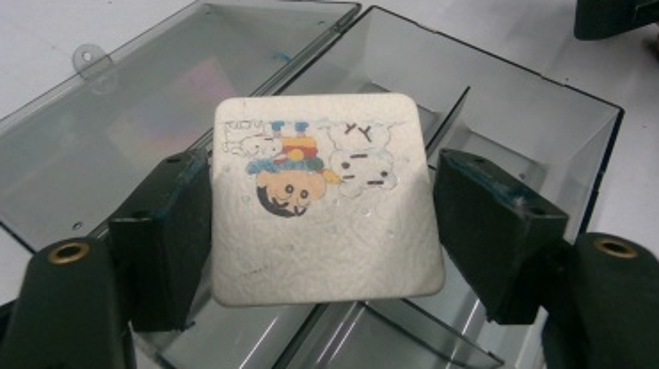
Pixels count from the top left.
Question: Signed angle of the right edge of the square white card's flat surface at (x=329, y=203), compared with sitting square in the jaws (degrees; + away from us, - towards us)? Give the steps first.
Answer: Normal (right, down, forward): (0.07, -0.39, -0.92)
Line between the fingertips: (1.00, 0.00, 0.07)
Result: 1

